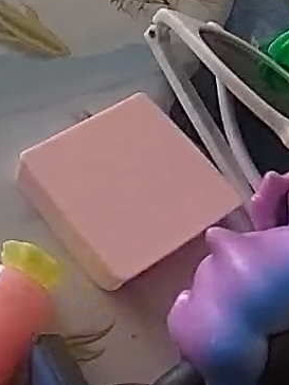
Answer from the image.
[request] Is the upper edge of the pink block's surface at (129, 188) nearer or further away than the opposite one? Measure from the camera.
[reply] Further away
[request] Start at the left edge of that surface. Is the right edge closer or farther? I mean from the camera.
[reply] Farther
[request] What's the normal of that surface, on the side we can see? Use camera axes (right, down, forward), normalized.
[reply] [0.21, -0.54, -0.82]
